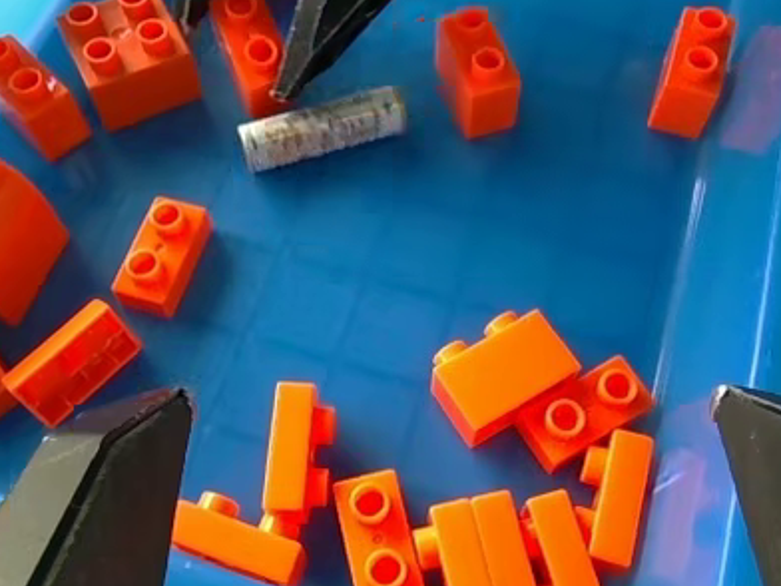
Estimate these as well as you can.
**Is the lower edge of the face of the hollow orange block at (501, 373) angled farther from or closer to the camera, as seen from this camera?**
closer to the camera

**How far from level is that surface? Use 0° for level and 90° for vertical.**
1 deg

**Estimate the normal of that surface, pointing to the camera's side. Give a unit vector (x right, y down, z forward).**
[-0.01, -0.46, -0.89]

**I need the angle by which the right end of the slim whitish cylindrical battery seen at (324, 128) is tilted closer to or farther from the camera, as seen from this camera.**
4 deg farther from the camera

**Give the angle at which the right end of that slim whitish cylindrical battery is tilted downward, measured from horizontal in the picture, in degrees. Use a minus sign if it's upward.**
-15

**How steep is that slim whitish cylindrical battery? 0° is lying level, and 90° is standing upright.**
3 deg

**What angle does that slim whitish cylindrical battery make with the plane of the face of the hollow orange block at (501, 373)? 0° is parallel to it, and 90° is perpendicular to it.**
2 deg

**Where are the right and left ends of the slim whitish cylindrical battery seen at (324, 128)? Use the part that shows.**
(405, 106) and (244, 151)

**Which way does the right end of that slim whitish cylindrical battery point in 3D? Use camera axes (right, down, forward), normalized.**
[0.95, -0.28, 0.10]

